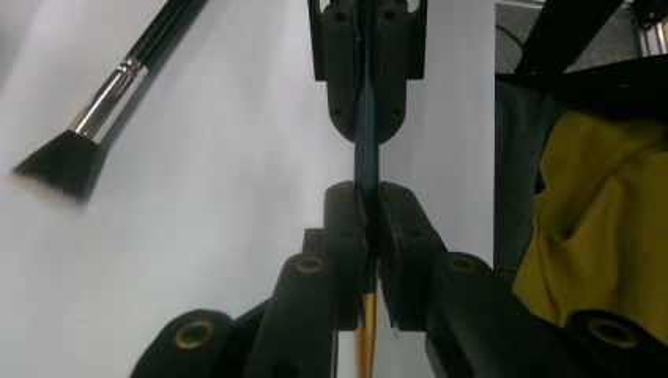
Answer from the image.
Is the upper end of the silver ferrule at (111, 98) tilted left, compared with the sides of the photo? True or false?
false
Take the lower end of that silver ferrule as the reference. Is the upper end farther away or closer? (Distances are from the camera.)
farther away
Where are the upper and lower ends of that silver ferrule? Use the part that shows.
(140, 61) and (82, 136)
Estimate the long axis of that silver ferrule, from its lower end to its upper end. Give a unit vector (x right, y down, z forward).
(0.39, -0.86, 0.32)
